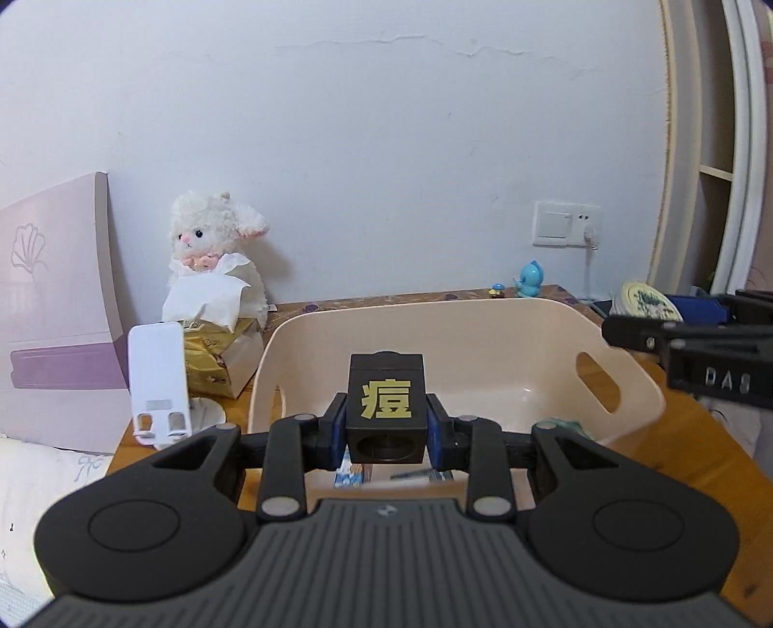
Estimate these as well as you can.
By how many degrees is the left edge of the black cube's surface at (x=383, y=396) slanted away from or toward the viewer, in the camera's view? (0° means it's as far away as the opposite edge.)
away from the viewer by 1°
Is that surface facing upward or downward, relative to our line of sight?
upward
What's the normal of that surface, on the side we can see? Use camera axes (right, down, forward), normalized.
(-0.01, -0.78, -0.63)
